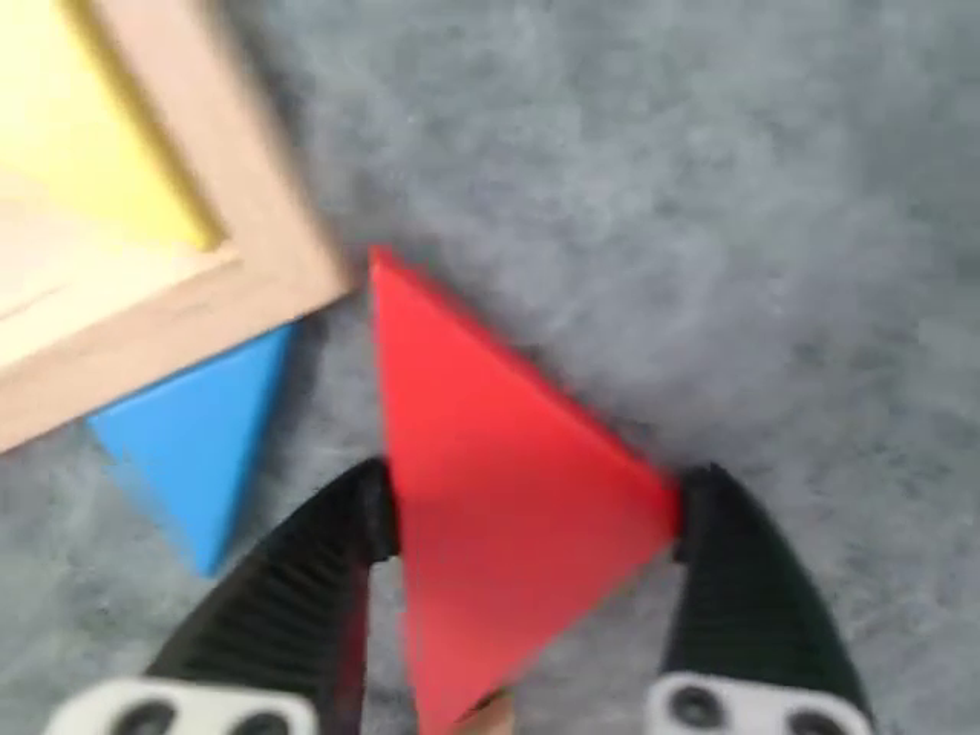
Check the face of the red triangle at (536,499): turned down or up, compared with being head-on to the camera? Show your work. Normal (right, down, forward): x=0.07, y=0.44, z=-0.90
Result: down
